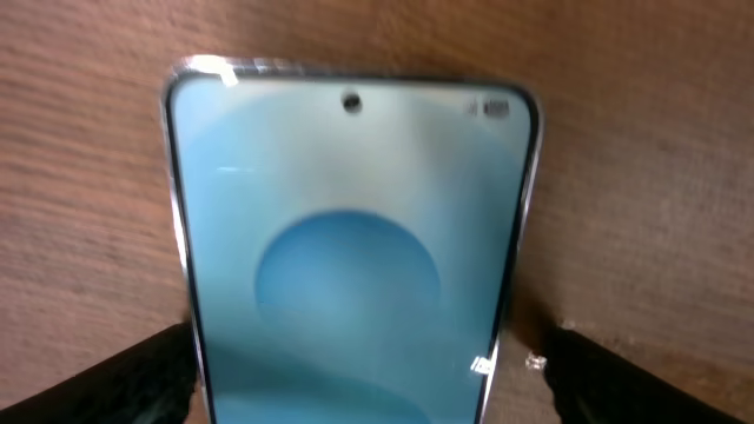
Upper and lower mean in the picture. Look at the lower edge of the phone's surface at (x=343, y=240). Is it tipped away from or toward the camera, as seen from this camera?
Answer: Away.
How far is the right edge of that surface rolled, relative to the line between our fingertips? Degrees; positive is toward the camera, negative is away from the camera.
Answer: -2
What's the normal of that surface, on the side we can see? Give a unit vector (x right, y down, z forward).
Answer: x=0.03, y=0.33, z=-0.94
